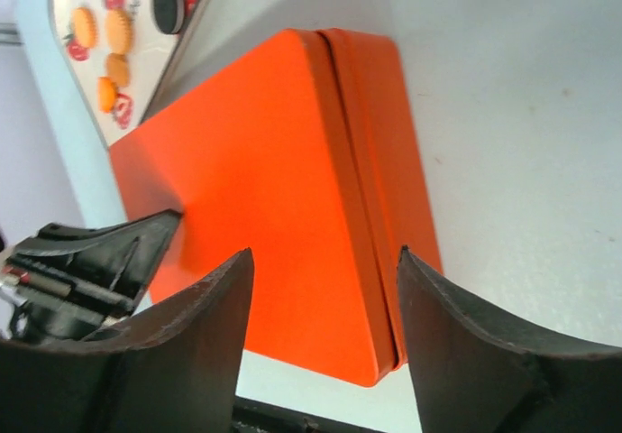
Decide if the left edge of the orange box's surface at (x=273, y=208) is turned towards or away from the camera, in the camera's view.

Away

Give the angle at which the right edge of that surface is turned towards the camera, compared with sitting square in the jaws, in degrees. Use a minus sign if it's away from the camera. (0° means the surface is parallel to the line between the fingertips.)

41

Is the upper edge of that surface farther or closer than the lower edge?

Closer

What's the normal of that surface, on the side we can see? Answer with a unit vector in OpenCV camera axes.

[-0.68, 0.24, -0.69]

